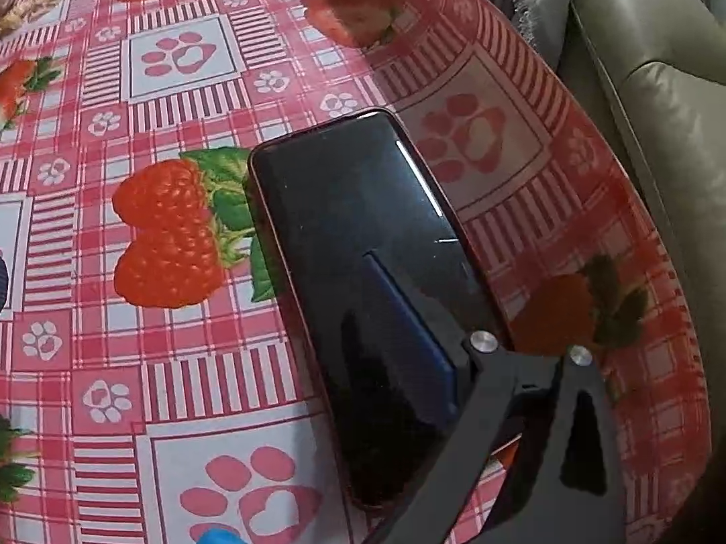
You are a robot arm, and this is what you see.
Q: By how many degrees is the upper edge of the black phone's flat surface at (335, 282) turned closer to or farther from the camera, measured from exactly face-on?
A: Farther by 19°.
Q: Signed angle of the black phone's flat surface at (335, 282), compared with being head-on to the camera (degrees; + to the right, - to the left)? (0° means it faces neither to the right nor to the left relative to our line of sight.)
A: 4
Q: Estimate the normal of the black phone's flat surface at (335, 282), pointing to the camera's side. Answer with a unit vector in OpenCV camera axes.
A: (0.13, -0.34, -0.93)
